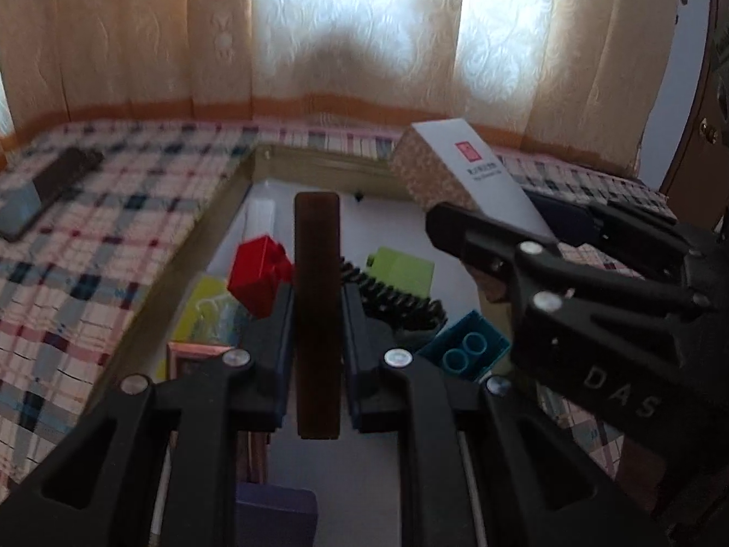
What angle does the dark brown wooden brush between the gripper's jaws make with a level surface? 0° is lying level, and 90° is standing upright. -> 43 degrees
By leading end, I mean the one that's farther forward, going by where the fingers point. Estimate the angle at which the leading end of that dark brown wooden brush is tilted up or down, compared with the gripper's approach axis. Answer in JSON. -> {"direction": "up", "degrees": 65}
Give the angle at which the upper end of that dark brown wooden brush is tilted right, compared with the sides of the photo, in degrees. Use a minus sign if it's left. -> 0
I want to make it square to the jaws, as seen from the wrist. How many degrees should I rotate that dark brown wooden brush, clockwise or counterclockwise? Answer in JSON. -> {"turn": "none", "degrees": 0}
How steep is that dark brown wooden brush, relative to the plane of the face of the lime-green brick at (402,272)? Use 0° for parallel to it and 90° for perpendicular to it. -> 41 degrees
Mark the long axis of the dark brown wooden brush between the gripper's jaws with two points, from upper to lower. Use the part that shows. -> (319,191) and (318,440)
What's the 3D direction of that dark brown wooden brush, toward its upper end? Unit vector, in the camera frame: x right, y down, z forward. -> [-0.01, -1.00, -0.02]
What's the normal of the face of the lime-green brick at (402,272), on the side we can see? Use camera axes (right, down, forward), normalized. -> [0.17, -0.64, -0.75]
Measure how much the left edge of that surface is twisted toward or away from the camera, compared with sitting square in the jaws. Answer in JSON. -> {"direction": "toward", "degrees": 3}
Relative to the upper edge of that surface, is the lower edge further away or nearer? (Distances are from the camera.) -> nearer
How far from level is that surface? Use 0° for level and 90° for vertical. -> 2 degrees
